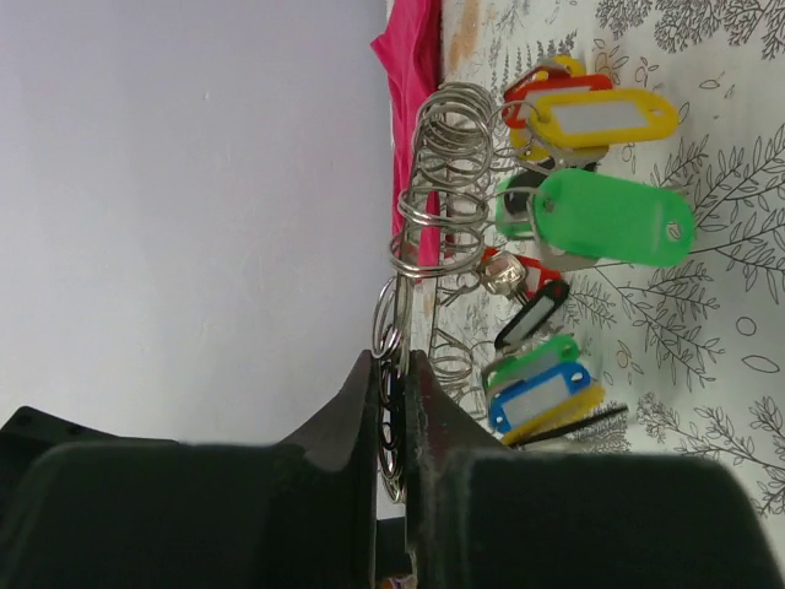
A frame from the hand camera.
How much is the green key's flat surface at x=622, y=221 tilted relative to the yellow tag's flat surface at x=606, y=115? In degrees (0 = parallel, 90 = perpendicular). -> 25 degrees
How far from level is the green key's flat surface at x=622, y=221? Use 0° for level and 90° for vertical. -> 75 degrees
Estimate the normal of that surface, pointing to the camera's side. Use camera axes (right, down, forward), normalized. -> [-0.11, -0.06, -0.99]
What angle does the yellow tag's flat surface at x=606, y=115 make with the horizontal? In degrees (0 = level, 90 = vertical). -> 80 degrees
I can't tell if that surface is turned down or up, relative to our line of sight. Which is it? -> up
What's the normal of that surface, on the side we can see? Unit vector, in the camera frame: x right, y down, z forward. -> [-0.06, -0.48, -0.88]
